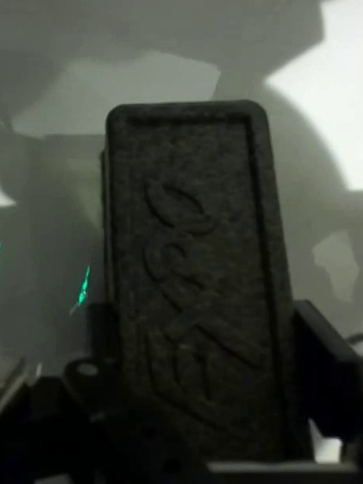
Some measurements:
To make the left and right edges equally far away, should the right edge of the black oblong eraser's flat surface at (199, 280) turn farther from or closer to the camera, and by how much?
Turn it 14 degrees closer to the camera
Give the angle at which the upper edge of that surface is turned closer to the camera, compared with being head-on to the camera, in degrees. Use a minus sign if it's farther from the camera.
-19
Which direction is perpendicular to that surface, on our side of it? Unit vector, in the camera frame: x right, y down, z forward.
[0.19, -0.39, -0.90]
